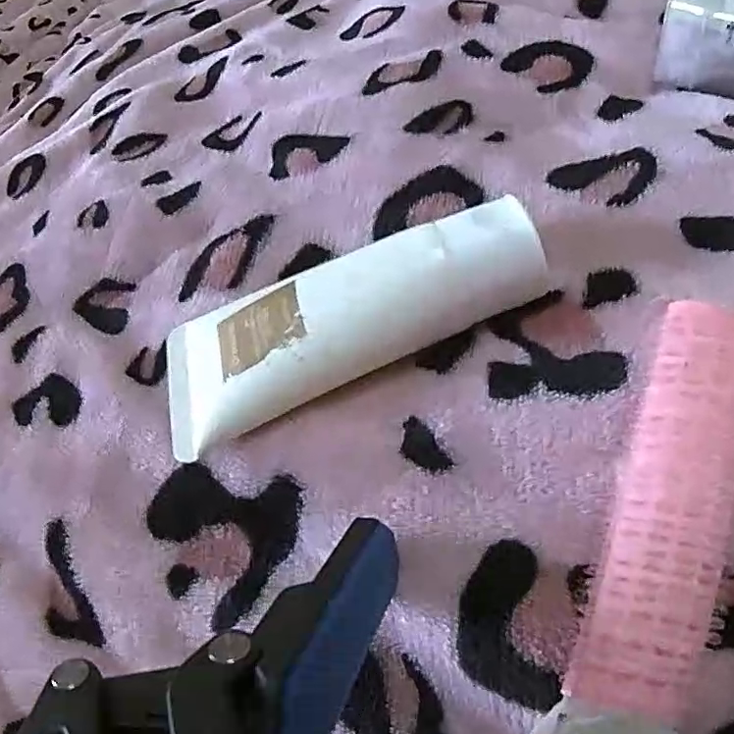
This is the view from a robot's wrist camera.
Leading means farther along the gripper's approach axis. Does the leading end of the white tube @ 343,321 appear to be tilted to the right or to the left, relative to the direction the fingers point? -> To the right.
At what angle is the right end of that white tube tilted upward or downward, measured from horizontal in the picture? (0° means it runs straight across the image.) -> Upward by 24 degrees.
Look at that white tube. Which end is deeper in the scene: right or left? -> The left end.
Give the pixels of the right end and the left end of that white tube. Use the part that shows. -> 539,239 and 154,414
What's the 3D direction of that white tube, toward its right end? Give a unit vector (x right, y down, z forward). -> [0.91, -0.39, -0.16]
